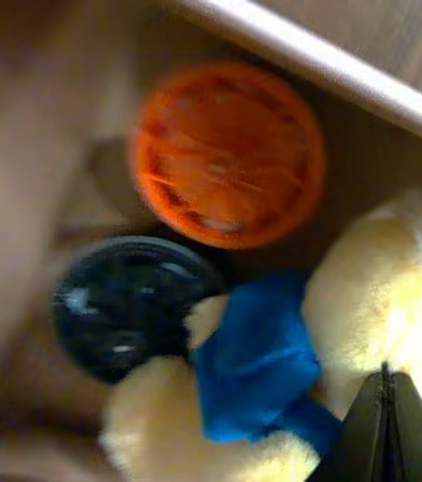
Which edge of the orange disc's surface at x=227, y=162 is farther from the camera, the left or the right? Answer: Left
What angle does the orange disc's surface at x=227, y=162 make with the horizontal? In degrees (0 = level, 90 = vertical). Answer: 5 degrees
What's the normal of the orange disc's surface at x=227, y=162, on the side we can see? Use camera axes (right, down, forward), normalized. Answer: [-0.20, 0.21, -0.96]
